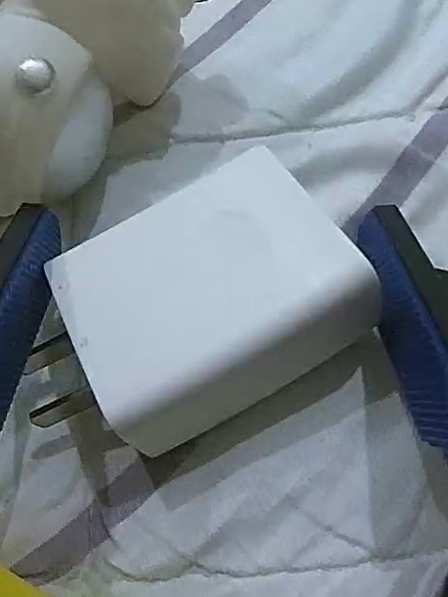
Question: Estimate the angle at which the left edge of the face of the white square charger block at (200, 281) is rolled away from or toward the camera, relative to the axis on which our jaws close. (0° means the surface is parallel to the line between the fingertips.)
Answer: away by 11 degrees

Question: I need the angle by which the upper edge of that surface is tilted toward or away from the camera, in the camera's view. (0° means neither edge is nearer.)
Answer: away by 28 degrees

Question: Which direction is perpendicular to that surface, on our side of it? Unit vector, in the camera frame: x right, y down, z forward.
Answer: x=-0.17, y=-0.43, z=-0.89

